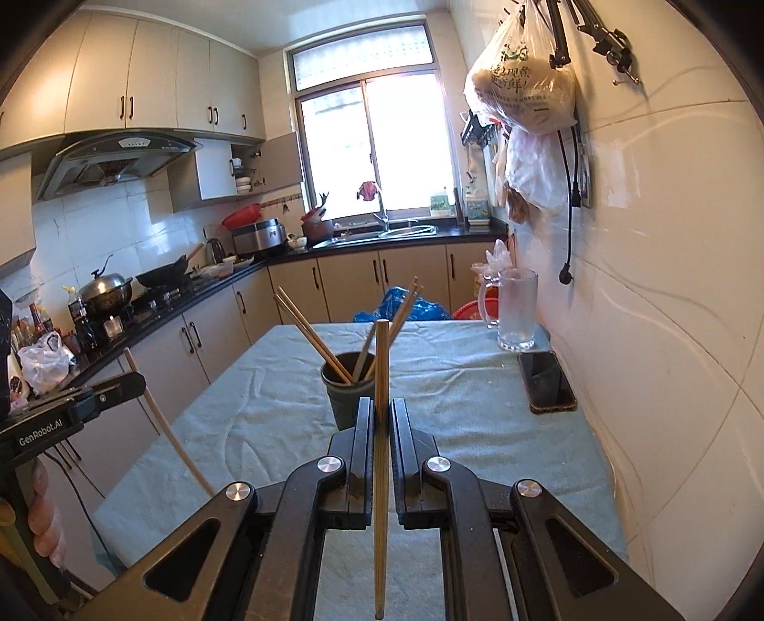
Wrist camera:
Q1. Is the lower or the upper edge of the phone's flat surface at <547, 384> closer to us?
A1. lower

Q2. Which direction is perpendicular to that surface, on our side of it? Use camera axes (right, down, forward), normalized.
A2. [-0.20, -0.91, -0.35]

